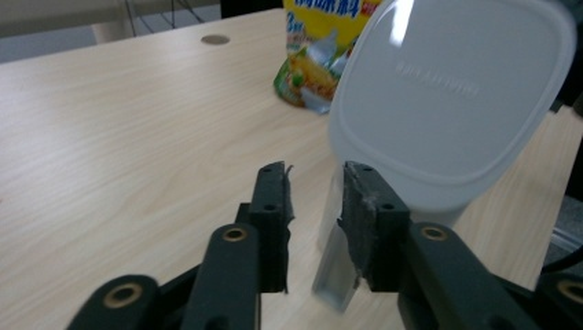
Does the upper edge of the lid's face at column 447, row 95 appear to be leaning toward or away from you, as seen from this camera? Away.
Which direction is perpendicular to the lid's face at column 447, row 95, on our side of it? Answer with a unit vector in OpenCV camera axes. (-0.41, -0.08, -0.91)
